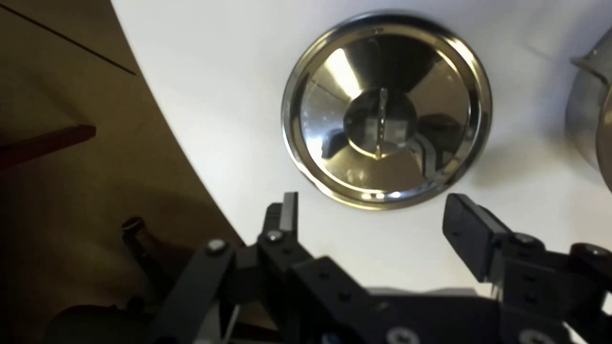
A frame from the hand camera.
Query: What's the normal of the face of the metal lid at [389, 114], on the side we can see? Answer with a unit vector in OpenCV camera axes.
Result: [-0.19, 0.42, -0.89]
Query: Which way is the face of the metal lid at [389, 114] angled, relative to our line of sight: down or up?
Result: Down.
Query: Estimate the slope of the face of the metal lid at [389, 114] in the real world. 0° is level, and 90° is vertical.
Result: 1 degree.
